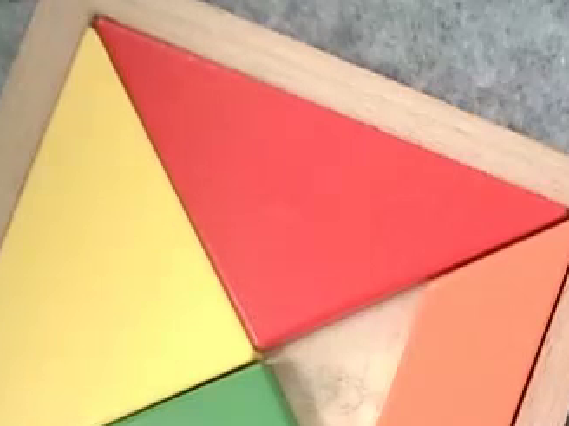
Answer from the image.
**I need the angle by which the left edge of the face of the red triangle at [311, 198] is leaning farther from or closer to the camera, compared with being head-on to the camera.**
Farther by 7 degrees.

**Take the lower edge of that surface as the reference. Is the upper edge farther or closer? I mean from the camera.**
Farther.

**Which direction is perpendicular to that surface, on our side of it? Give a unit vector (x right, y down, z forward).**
(-0.15, -0.25, -0.96)

